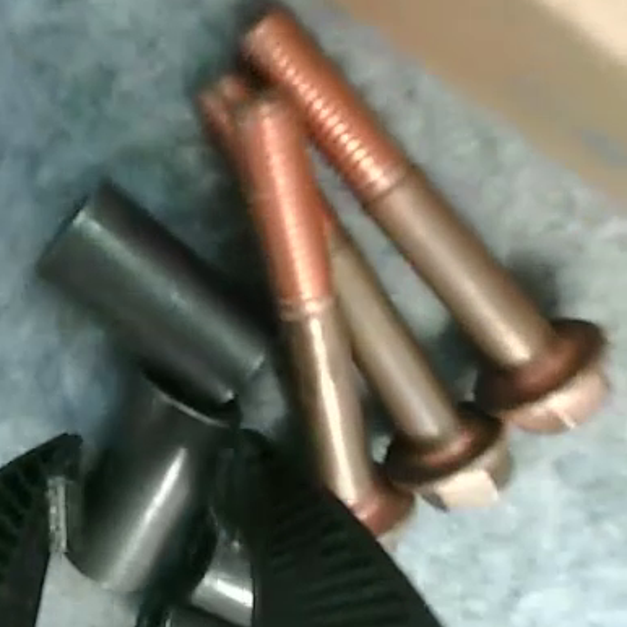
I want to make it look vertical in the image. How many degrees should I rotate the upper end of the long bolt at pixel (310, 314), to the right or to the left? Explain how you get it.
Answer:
Ends: upper (259, 97); lower (364, 538)
Result: turn it to the right by 13°
